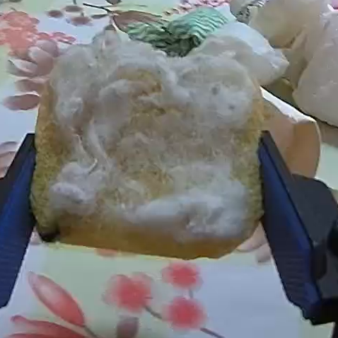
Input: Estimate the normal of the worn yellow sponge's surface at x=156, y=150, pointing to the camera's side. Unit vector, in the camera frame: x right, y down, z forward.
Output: (0.10, -0.28, -0.95)
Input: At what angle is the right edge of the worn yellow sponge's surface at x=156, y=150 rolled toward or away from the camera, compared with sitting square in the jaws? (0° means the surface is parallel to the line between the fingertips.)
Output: Away by 2°
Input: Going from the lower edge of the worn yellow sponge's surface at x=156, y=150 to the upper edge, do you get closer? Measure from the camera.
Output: No
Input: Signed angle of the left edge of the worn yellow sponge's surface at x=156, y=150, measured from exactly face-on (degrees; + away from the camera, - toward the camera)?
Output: -4
